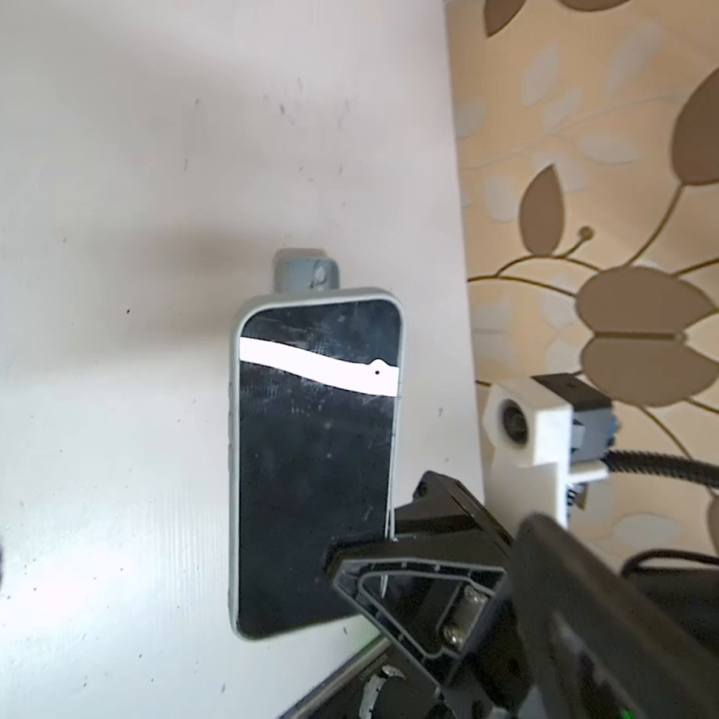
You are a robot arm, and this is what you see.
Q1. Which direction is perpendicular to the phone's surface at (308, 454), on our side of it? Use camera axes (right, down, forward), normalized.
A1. [0.46, 0.38, -0.81]

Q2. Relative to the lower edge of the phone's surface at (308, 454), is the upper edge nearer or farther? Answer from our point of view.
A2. nearer

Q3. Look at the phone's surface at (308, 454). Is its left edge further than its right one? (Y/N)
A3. N

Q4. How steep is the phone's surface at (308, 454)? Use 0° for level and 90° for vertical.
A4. 29 degrees

